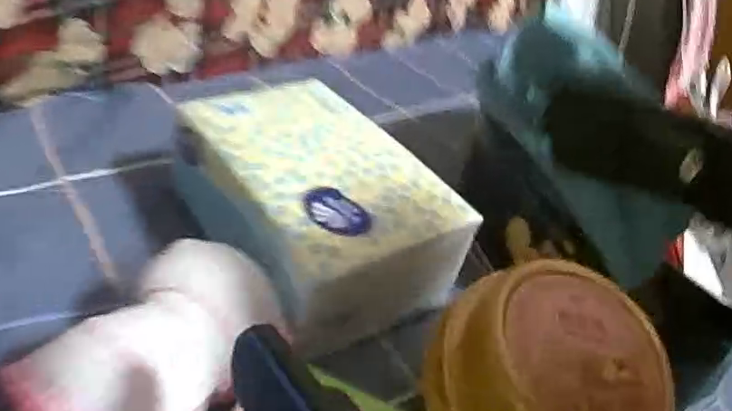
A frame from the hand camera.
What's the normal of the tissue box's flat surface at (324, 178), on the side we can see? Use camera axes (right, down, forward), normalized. (0.23, -0.78, -0.58)
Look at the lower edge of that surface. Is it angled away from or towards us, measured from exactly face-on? towards us
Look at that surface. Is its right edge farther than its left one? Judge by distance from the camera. yep
